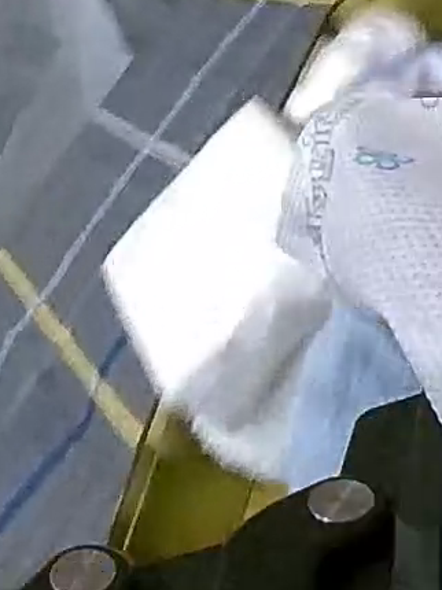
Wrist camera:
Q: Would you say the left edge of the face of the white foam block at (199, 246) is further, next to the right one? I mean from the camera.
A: yes
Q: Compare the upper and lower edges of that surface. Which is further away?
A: upper
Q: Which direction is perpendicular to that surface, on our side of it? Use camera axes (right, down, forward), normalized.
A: [-0.63, -0.53, -0.57]
